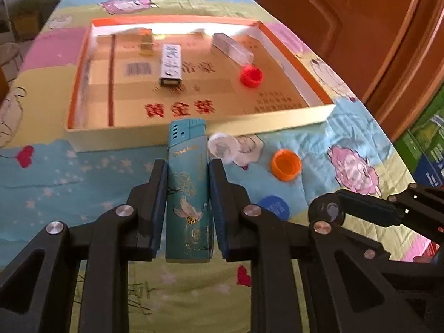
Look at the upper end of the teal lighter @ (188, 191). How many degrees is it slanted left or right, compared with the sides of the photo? 2° left
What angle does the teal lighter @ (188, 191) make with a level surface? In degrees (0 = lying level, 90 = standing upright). 11°
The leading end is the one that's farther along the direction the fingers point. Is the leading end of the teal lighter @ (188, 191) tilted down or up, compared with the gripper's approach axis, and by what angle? 41° up
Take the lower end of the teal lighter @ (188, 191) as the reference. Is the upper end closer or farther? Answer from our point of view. Farther
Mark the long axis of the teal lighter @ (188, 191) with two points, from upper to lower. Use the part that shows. (185, 118) and (191, 262)
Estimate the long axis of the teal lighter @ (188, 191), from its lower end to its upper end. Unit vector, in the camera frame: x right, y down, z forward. [-0.10, -0.95, 0.31]
